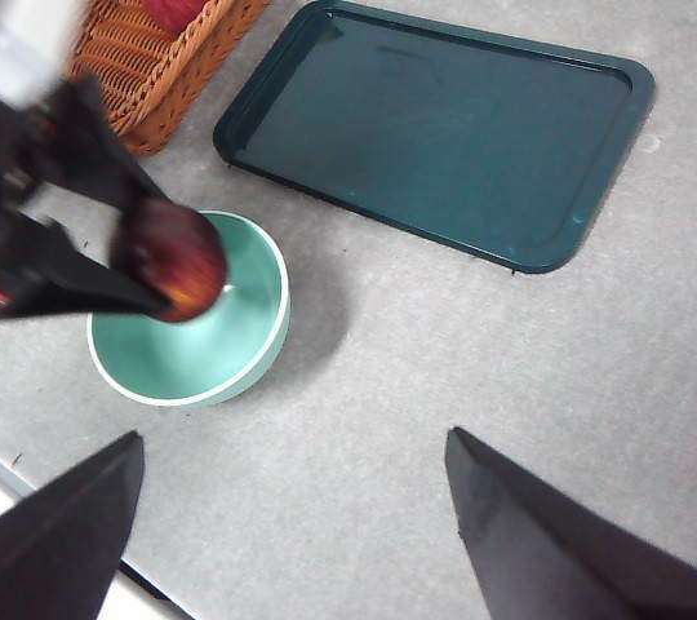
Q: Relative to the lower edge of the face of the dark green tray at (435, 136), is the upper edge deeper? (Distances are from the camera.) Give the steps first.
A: Normal (right, down, forward): x=-0.18, y=-0.41, z=-0.90
Result: Yes
